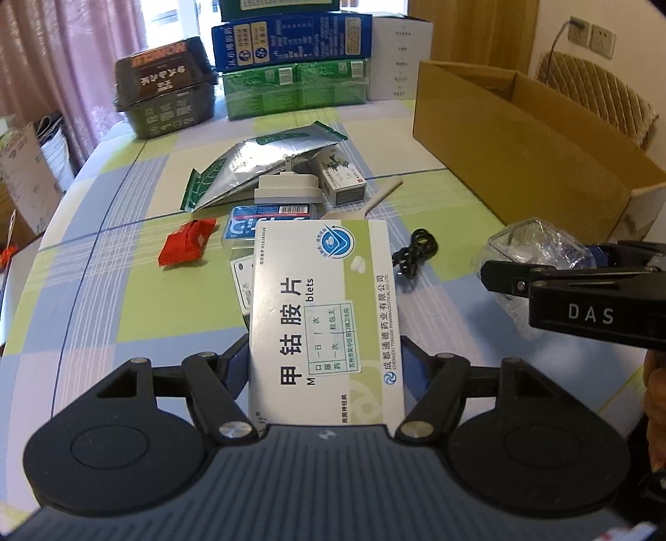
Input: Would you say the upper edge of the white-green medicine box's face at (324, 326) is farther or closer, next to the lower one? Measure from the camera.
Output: Farther
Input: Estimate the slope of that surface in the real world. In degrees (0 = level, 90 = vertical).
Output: 18°
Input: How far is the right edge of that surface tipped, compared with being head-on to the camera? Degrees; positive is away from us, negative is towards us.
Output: 2
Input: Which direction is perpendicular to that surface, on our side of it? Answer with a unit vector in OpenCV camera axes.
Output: (0.05, -0.37, -0.93)
